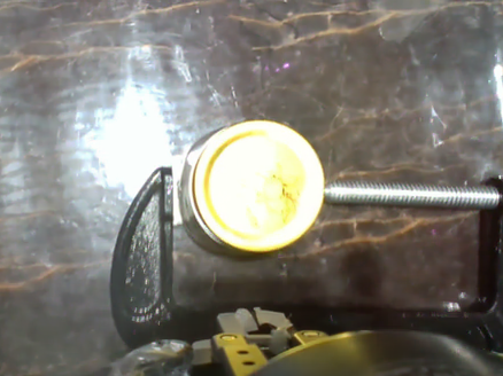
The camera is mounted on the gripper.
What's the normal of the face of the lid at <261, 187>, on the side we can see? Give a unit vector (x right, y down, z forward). x=0.17, y=-0.05, z=-0.98
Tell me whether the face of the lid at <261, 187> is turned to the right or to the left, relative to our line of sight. right
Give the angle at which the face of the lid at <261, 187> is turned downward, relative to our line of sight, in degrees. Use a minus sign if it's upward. -3
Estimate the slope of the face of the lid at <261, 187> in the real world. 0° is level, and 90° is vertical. 1 degree
